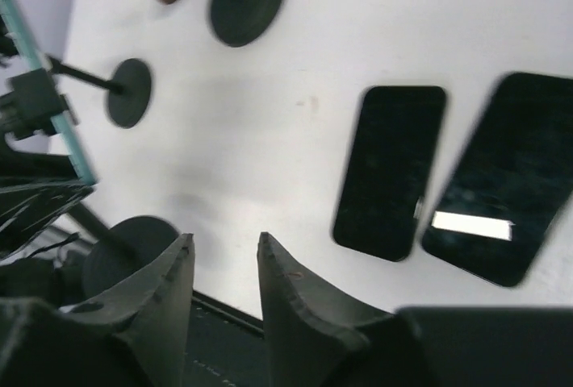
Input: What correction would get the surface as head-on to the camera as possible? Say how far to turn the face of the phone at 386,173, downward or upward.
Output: Turn it down by 8 degrees
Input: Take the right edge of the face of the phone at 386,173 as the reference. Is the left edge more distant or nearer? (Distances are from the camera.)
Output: More distant
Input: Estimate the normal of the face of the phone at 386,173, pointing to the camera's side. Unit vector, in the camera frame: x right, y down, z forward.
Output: x=-0.52, y=-0.08, z=-0.85
